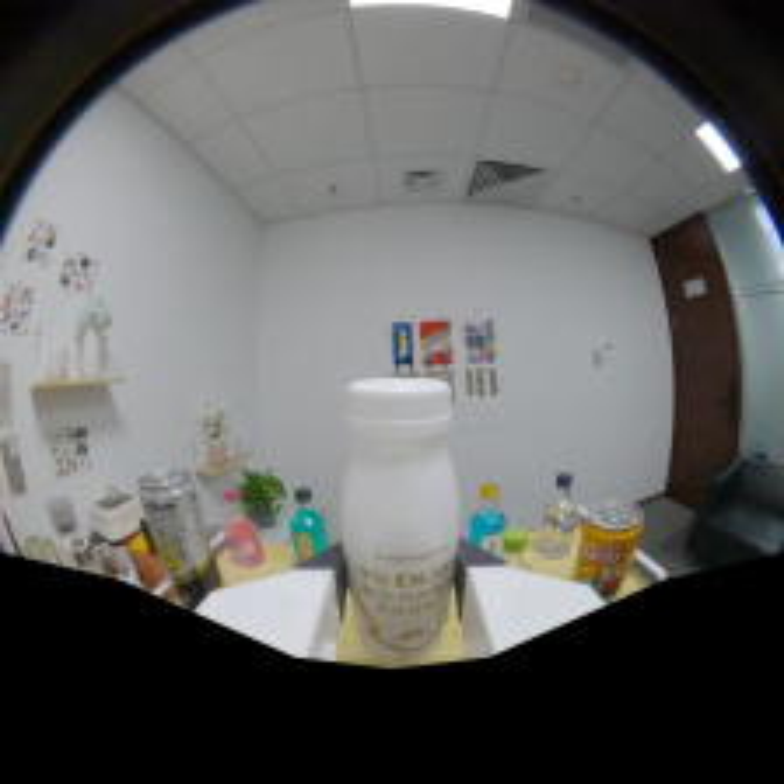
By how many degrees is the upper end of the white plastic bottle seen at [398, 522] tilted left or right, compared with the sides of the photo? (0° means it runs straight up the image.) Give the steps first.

Ends: upper [399, 379]; lower [396, 660]
Result: 1 deg right.

